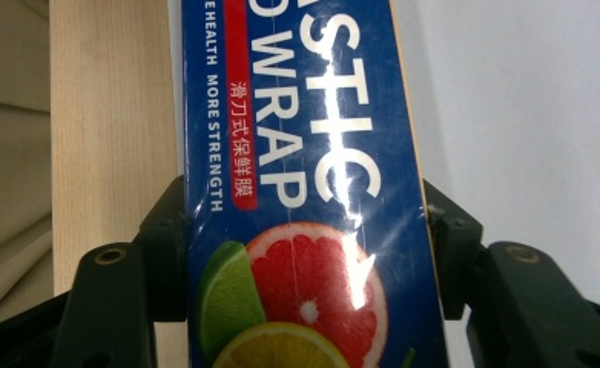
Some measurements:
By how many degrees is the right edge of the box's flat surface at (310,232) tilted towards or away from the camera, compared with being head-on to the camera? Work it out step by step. Normal (right, down, forward): (0.08, -0.13, -0.99)
Result: 6 degrees away.
